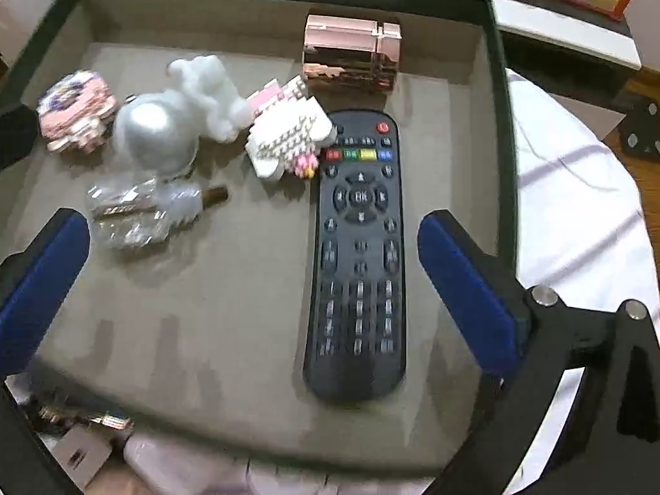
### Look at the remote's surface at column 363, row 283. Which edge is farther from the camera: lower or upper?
Upper

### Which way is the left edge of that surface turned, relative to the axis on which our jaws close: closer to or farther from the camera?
Farther

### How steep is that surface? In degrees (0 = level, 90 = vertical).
3 degrees

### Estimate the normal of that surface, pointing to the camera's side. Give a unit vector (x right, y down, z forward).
[0.04, -0.25, -0.97]

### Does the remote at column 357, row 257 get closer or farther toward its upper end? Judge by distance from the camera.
Farther

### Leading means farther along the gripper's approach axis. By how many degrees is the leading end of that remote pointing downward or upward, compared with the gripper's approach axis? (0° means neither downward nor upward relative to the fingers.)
40 degrees up

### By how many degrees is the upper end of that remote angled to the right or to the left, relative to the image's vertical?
1 degree right

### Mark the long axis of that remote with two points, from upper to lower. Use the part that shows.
column 354, row 109 and column 349, row 402

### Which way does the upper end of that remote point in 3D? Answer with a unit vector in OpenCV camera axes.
[0.02, -0.97, 0.25]

